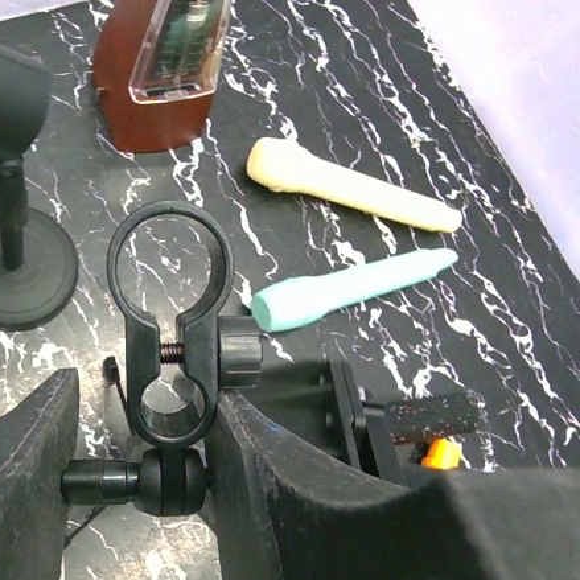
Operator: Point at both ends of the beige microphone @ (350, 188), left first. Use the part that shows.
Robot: (249, 154) and (460, 225)
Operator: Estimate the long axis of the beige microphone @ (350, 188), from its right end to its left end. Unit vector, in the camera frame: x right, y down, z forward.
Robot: x=-0.84, y=-0.23, z=-0.50
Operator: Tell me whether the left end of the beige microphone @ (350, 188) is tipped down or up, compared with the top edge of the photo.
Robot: up
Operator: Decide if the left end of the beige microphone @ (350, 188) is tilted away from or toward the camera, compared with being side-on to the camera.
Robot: toward
